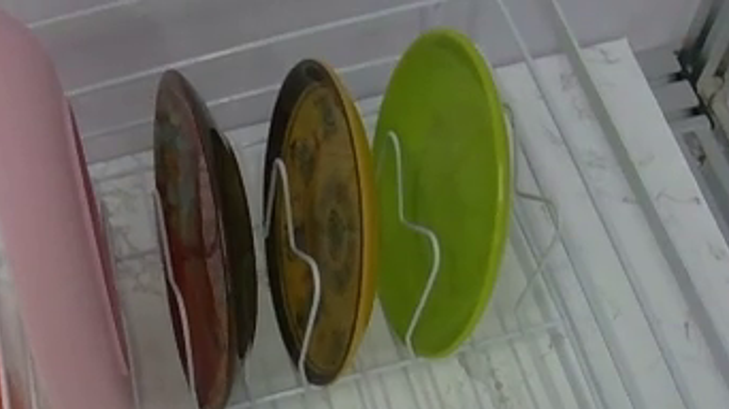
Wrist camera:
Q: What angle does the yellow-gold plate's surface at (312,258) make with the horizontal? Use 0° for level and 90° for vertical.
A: 69°
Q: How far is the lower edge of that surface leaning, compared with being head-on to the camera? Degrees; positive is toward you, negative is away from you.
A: 0
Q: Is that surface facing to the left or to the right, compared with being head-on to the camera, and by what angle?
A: 67° left
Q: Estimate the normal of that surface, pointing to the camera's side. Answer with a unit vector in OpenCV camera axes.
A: (-0.90, -0.03, -0.44)
